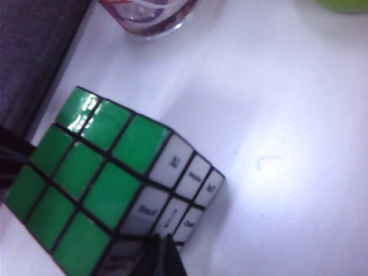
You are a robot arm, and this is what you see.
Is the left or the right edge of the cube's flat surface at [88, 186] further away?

Left

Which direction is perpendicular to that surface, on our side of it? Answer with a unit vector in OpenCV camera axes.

(-0.39, -0.30, -0.87)

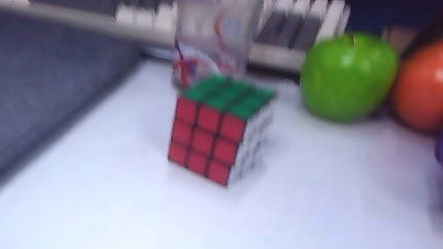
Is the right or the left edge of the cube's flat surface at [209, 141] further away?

Left

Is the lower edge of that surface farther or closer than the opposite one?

Farther

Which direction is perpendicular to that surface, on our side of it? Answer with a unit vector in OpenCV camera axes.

(-0.47, 0.31, -0.83)

